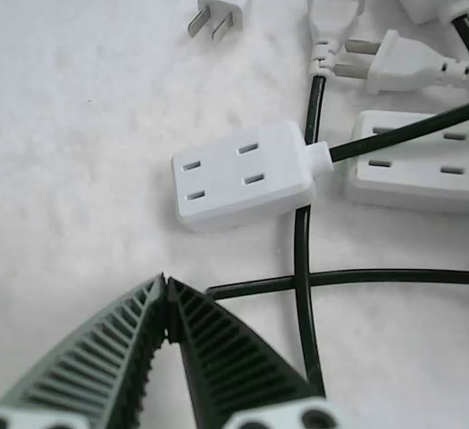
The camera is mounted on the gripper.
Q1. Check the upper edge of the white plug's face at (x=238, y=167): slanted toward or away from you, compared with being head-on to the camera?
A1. away from me

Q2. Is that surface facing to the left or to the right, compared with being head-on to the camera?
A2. to the left

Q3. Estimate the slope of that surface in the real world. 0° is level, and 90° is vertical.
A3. 10°

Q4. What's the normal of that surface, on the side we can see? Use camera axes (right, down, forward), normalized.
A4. (-0.21, -0.25, -0.95)

